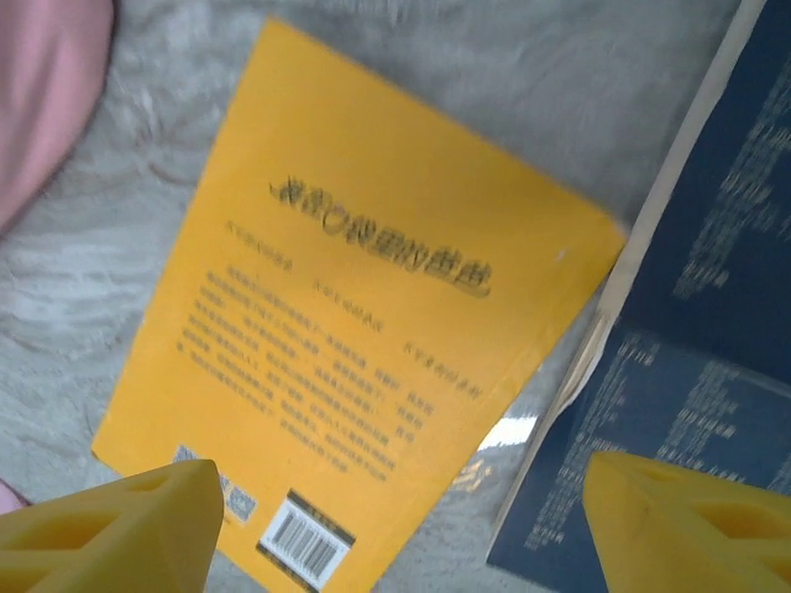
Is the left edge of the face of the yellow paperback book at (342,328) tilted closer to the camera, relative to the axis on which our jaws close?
no
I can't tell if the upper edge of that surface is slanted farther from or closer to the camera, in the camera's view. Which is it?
closer to the camera
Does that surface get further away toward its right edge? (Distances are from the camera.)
no
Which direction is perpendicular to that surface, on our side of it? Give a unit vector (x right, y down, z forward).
[-0.28, 0.19, -0.94]
